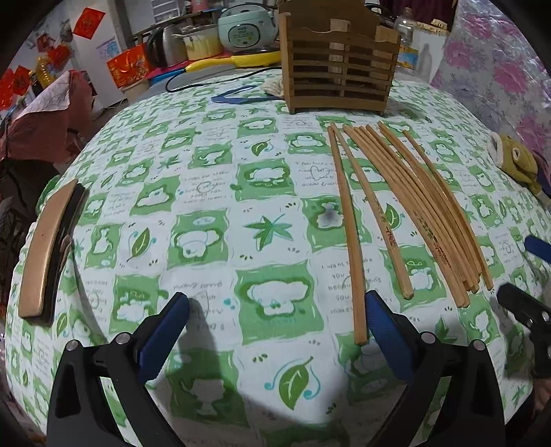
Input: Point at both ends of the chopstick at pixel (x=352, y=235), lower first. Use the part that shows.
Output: (x=361, y=345) and (x=329, y=126)
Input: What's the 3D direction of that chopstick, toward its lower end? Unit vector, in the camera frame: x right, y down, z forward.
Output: [-0.07, 0.81, -0.58]
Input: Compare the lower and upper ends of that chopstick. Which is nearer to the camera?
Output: Lower
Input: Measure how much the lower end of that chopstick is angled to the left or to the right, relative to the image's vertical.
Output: Right by 8°
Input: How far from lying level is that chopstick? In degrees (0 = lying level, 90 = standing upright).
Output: 0°
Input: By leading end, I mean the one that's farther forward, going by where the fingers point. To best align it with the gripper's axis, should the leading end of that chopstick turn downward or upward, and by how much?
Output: Turn it down by 42°
